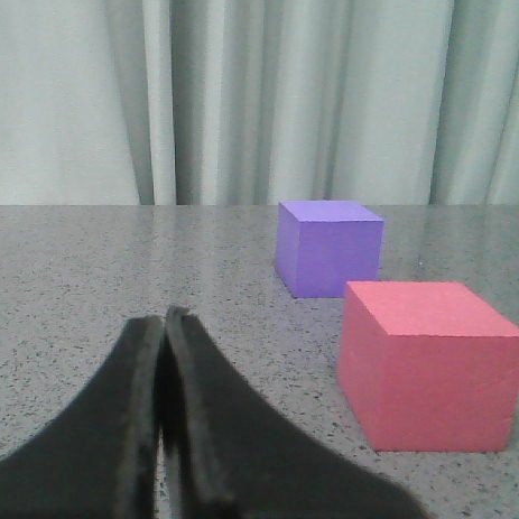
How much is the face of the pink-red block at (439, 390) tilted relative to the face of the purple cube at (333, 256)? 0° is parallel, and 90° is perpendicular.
4 degrees
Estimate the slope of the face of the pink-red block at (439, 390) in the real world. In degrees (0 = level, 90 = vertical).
90 degrees
